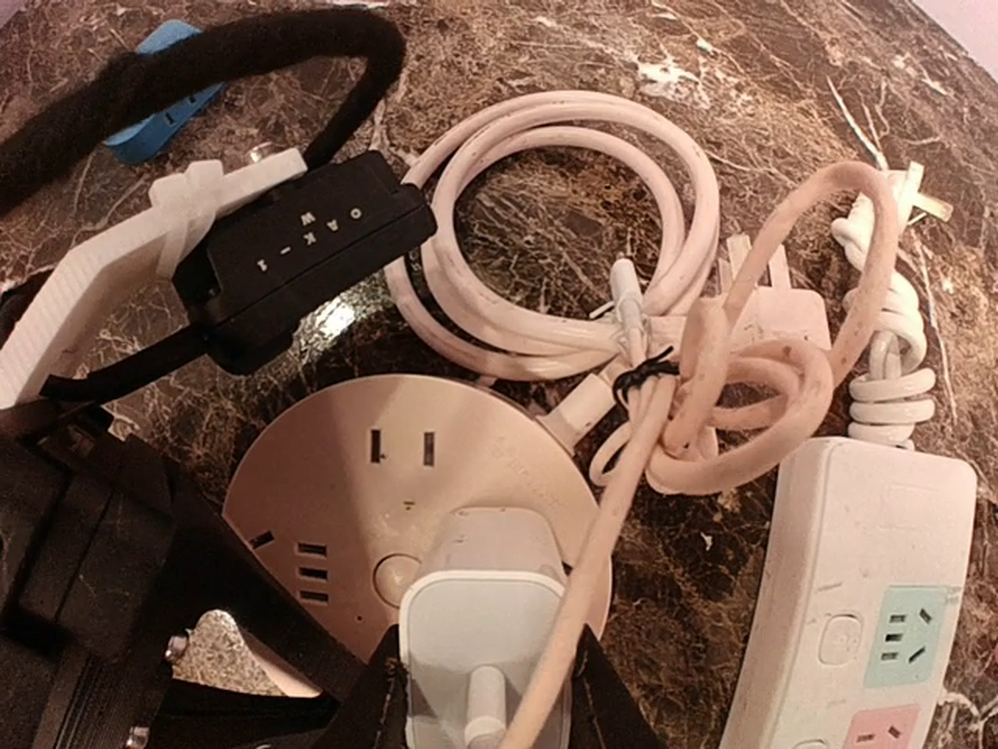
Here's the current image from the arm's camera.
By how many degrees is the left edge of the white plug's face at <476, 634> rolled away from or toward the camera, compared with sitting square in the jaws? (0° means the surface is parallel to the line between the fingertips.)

0 deg

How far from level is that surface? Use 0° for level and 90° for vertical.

3 deg

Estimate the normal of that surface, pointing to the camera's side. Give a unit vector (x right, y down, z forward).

x=0.03, y=-0.15, z=-0.99

